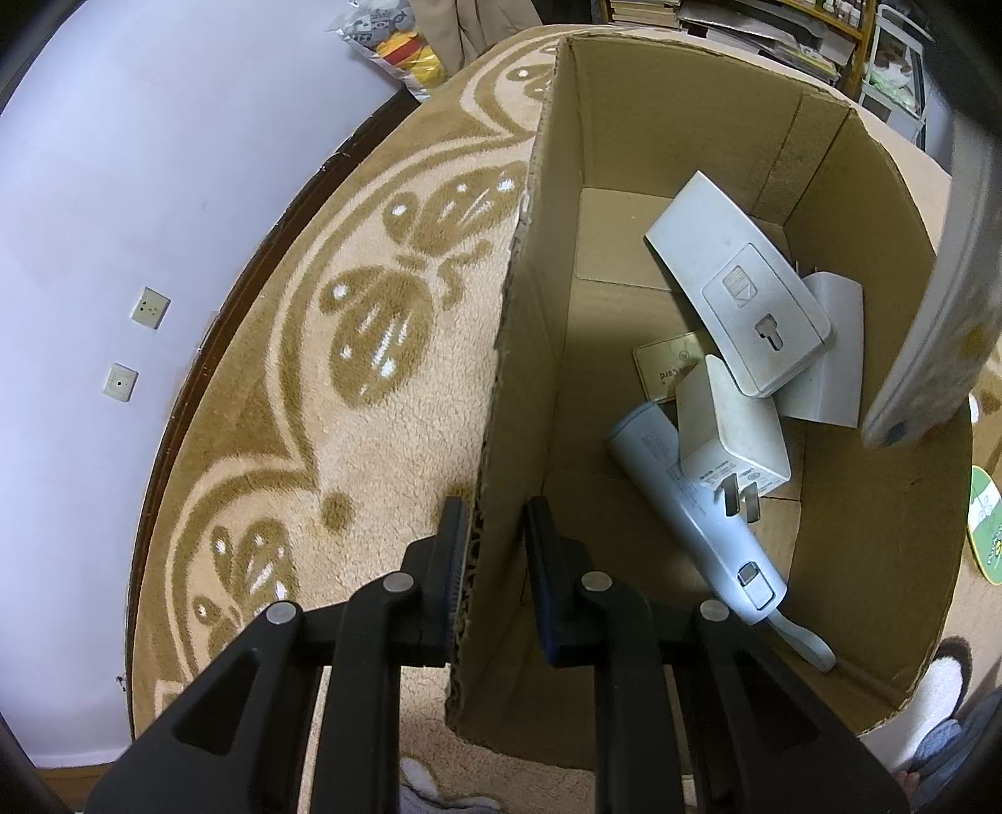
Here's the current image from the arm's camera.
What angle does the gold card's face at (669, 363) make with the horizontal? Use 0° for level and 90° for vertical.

3°

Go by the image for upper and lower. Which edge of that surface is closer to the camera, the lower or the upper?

lower

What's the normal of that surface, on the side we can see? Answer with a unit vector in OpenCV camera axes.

(-0.22, -0.23, -0.95)

